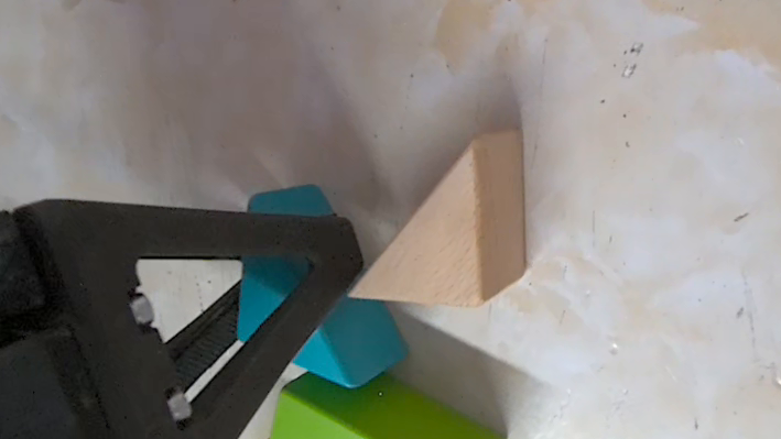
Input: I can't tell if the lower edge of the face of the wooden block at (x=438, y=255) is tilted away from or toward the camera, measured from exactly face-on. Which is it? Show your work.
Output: Normal (right, down, forward): x=-0.51, y=0.14, z=-0.85
Result: away
